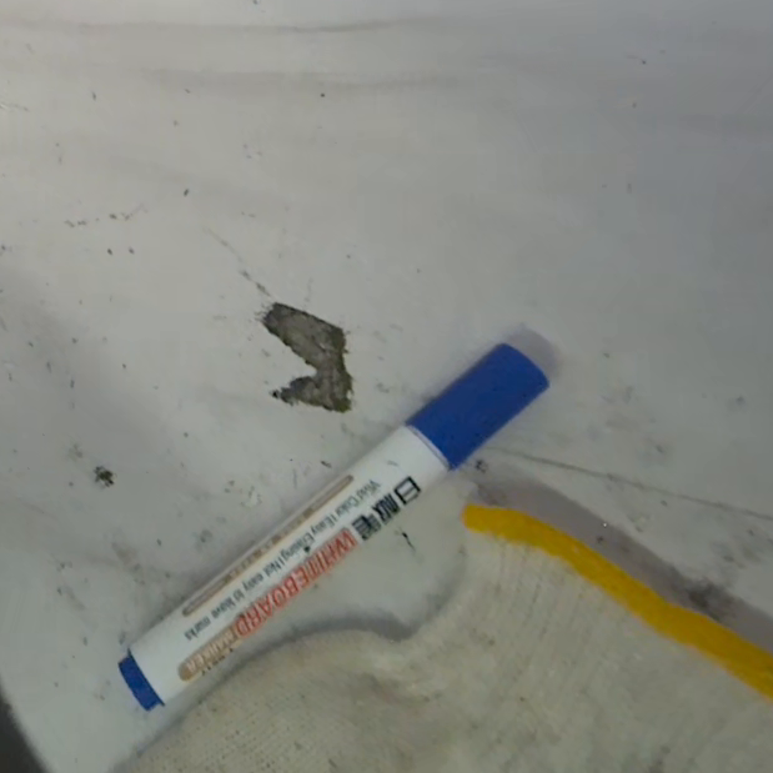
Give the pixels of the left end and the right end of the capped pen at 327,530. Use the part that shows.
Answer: 131,694 and 533,357
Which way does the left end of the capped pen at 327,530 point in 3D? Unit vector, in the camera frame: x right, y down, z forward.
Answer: [-0.72, 0.66, -0.20]
